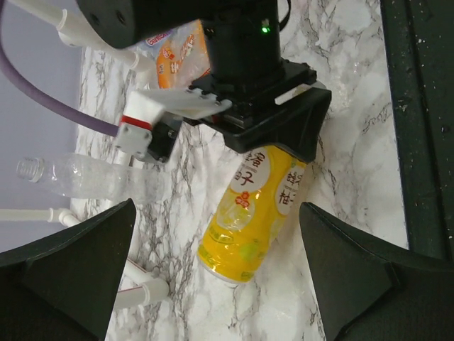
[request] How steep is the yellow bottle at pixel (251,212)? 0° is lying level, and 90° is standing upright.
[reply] 13°.
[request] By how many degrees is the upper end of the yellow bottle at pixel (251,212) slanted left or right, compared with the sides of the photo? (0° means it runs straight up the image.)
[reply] Right by 25°.
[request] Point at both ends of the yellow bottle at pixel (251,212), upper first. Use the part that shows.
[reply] (281,149) and (220,277)
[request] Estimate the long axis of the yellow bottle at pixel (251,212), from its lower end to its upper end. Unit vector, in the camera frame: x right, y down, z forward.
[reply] [0.43, -0.89, 0.10]
